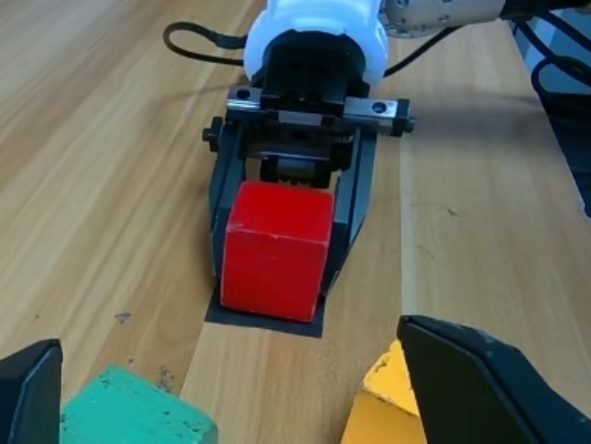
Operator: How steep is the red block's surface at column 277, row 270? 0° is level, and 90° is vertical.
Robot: 88 deg.
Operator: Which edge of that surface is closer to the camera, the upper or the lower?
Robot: Upper.
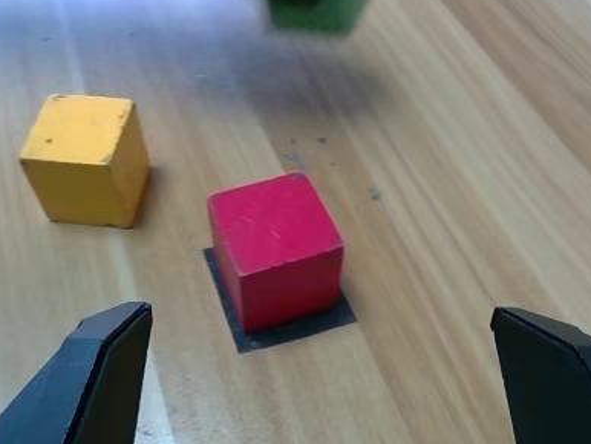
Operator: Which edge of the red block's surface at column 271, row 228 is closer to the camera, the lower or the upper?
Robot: Lower.
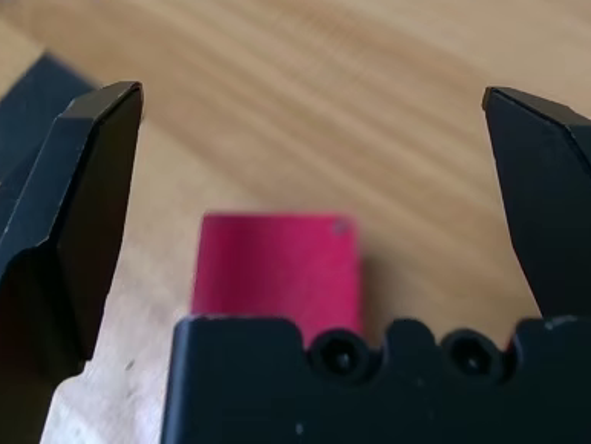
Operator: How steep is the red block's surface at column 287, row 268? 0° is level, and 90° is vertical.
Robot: 1 deg.
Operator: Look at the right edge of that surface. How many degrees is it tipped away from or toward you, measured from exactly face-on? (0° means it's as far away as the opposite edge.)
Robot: Toward by 5 deg.
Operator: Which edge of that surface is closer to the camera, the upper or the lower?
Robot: Lower.
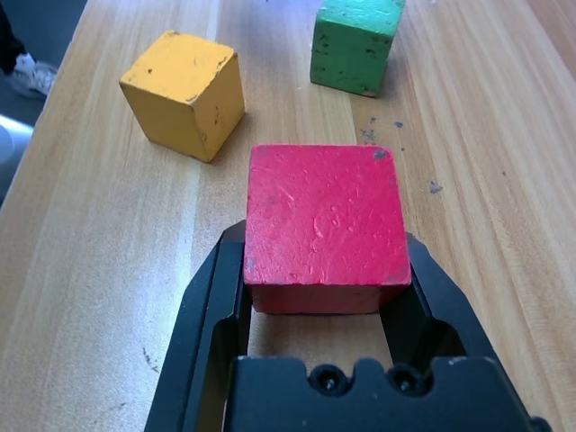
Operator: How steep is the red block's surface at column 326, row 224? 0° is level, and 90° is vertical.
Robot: 5 deg.
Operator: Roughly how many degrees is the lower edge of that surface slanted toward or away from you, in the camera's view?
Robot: Toward by 23 deg.
